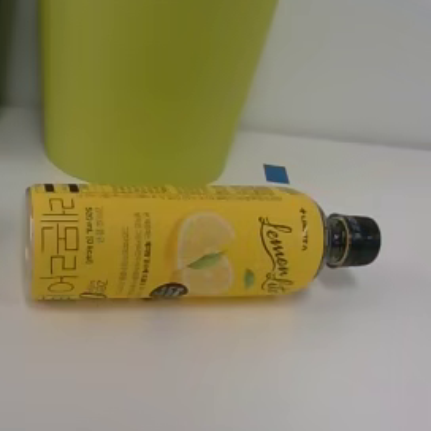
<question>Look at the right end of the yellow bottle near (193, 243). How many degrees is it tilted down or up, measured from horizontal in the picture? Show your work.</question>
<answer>Ends: right (379, 245); left (26, 241)
Result: 1° down</answer>
